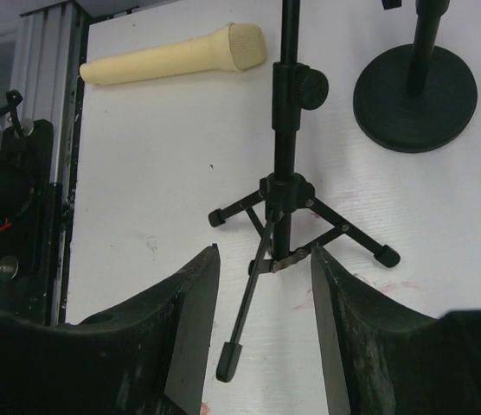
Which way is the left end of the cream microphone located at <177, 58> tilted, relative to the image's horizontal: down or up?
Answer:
down
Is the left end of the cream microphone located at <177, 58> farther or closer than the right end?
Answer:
farther
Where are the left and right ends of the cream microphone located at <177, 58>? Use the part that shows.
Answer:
<81, 76> and <264, 42>
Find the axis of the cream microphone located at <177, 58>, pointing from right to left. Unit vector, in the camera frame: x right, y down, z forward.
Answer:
x=-0.92, y=0.03, z=0.40
